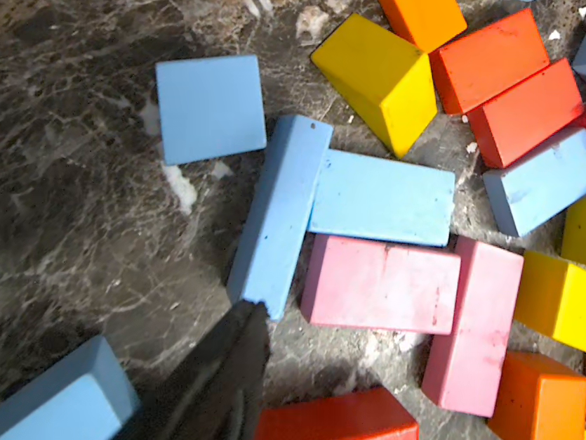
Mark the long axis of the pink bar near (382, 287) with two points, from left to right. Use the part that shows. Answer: (305, 278) and (459, 297)
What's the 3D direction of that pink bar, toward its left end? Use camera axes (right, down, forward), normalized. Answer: x=-0.95, y=-0.19, z=-0.25
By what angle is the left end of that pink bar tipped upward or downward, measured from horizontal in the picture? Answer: 7 degrees up
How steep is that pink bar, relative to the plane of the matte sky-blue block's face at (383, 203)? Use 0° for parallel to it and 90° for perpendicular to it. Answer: 1 degree
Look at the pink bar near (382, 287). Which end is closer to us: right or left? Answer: Left
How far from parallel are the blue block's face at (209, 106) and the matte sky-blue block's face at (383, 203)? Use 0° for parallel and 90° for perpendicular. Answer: 1 degree
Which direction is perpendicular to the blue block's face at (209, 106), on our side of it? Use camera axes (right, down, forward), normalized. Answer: x=0.24, y=0.16, z=-0.96
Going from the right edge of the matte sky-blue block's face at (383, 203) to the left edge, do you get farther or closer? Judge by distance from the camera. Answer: Closer
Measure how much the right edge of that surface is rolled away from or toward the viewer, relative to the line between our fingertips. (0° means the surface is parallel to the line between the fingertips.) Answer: 29 degrees away
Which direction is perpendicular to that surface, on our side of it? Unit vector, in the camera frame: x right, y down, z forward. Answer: x=0.24, y=0.14, z=-0.96
